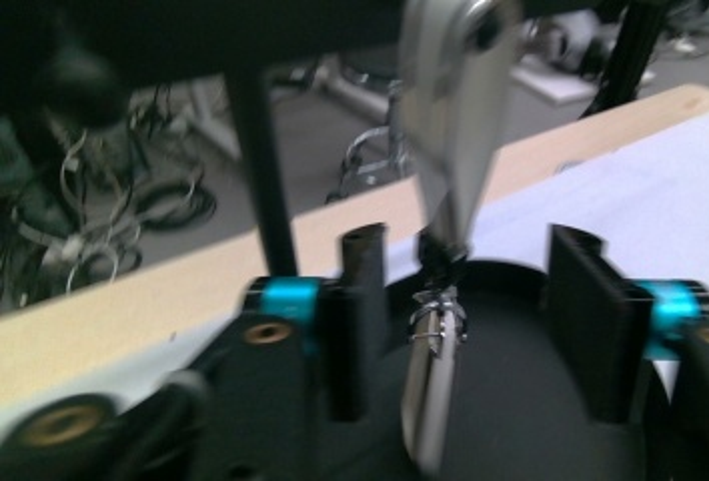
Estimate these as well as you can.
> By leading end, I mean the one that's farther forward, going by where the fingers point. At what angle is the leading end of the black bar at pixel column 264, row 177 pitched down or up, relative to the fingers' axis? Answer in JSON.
{"direction": "down", "degrees": 65}
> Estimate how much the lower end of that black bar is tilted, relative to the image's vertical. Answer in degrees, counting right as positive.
12
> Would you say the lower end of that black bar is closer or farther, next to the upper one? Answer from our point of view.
farther
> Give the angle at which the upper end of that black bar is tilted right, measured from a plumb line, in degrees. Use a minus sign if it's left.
0
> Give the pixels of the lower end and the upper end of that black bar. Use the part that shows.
column 285, row 276 and column 242, row 69
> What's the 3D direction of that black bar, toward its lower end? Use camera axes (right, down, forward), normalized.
(0.03, 0.72, 0.69)
